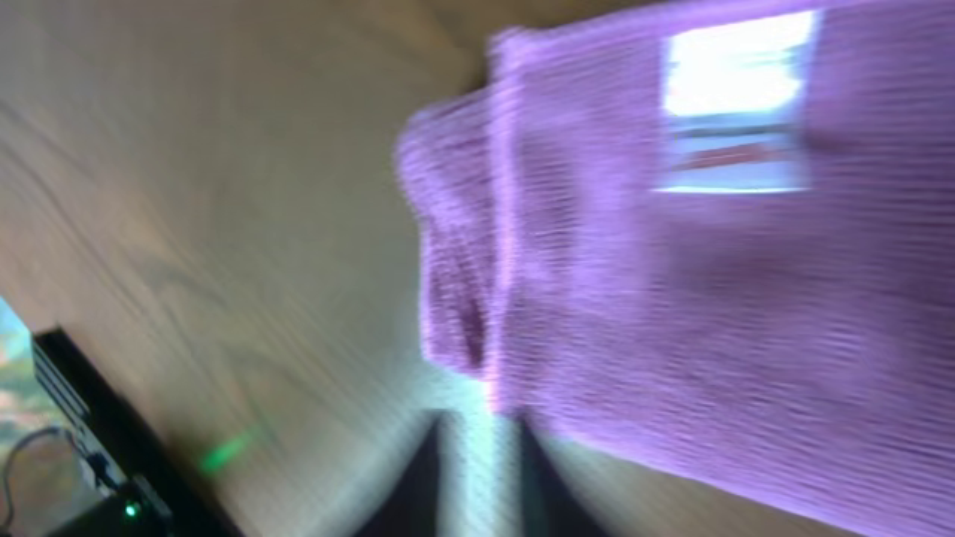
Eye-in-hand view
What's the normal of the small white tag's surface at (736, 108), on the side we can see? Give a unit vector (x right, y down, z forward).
[-0.50, 0.22, -0.84]

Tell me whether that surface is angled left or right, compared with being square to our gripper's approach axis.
Left.

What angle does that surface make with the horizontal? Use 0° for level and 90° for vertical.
3 degrees.

